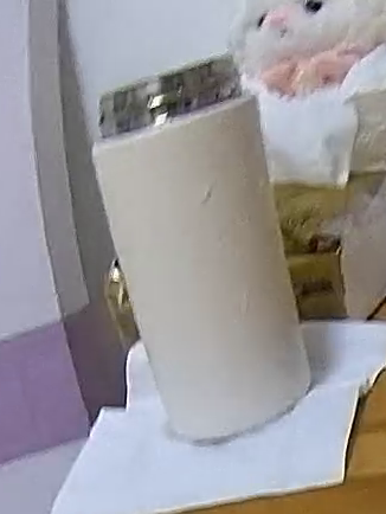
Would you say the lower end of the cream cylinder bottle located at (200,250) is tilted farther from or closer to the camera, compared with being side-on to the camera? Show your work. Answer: Ends: lower (245,433); upper (166,69)
Axis, upper to lower (right, down, forward): x=0.27, y=0.93, z=0.25
Result: Farther from the camera.
